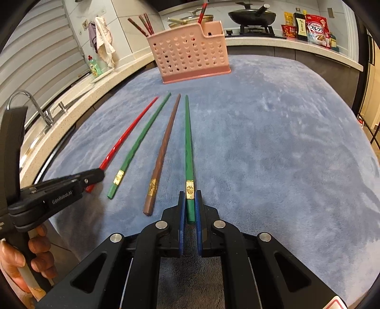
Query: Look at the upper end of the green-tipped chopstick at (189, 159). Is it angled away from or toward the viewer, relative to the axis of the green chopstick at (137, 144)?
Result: Away.
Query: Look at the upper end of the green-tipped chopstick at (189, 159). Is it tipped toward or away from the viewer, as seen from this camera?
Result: Away.
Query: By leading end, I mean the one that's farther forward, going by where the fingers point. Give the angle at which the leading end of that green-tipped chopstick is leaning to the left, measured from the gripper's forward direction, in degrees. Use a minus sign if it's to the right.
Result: 2
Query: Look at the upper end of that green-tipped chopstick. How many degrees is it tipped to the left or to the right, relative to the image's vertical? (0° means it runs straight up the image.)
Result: 2 degrees left.
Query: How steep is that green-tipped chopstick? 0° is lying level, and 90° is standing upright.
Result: 4 degrees.
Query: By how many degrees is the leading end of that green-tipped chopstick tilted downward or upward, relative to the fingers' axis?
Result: 31 degrees up.
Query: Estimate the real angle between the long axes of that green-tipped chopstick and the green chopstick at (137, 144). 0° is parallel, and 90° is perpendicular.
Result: 17 degrees.
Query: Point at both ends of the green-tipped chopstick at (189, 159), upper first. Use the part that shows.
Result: (186, 95) and (191, 223)
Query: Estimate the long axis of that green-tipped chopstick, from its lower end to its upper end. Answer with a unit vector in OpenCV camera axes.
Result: [-0.03, -0.69, 0.72]
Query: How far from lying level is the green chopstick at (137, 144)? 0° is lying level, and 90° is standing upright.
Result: 0 degrees.
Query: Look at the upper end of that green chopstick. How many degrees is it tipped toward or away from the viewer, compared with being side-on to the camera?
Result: 39 degrees away.
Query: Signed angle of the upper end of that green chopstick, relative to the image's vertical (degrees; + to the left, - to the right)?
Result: -30
